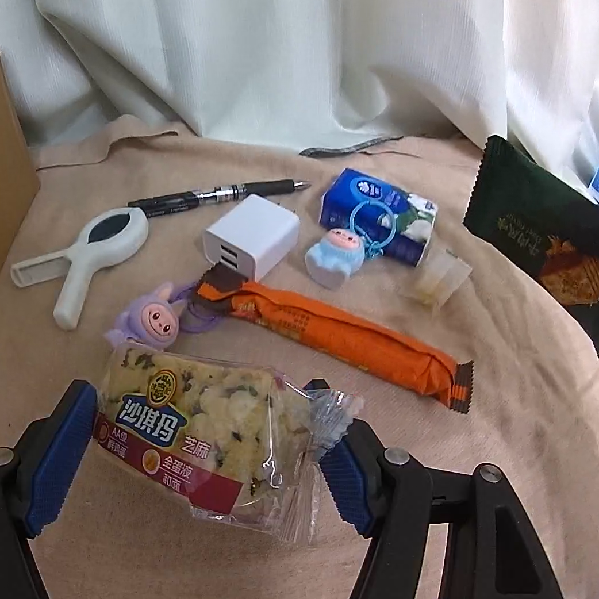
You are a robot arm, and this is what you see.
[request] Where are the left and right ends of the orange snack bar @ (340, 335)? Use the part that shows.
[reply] (200, 280) and (476, 390)
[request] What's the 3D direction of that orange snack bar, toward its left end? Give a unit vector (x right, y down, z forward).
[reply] x=-0.93, y=-0.35, z=0.12
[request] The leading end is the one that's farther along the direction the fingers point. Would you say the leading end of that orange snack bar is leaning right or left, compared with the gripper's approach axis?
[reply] left
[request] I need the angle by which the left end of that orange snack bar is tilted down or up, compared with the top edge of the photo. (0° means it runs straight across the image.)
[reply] 22 degrees up
